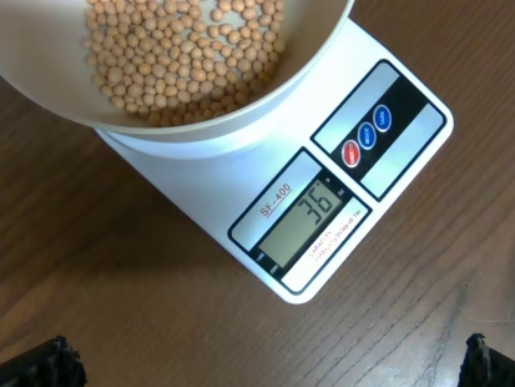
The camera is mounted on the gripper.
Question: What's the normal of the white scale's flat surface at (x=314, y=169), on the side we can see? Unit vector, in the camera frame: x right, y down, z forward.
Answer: [0.04, -0.12, -0.99]

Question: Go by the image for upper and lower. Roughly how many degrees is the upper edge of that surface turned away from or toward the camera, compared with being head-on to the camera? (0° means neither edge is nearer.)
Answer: Away from the camera by 10 degrees.

